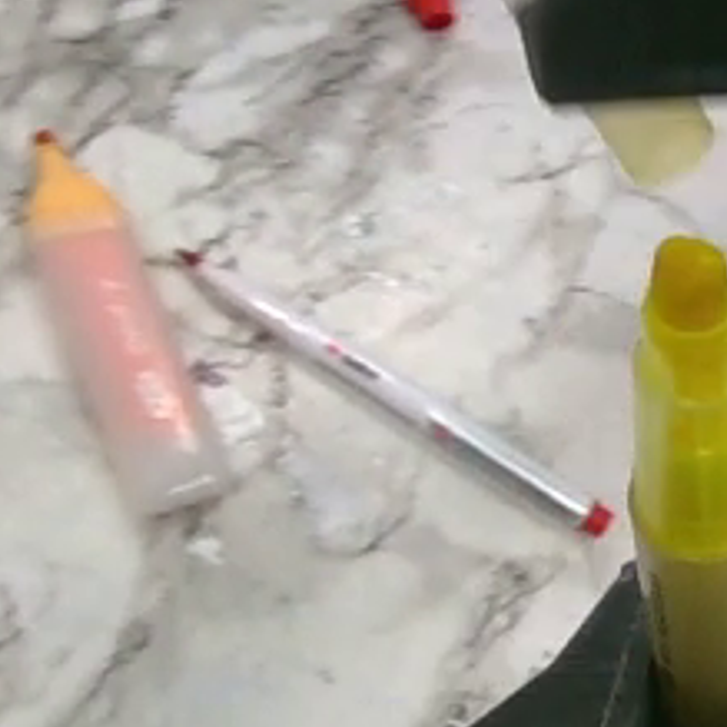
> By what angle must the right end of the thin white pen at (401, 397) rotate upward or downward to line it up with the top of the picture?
Turn it up by 32 degrees
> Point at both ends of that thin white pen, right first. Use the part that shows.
(609, 525) and (174, 258)
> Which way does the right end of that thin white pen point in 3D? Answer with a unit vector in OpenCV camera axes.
[0.84, 0.54, -0.01]
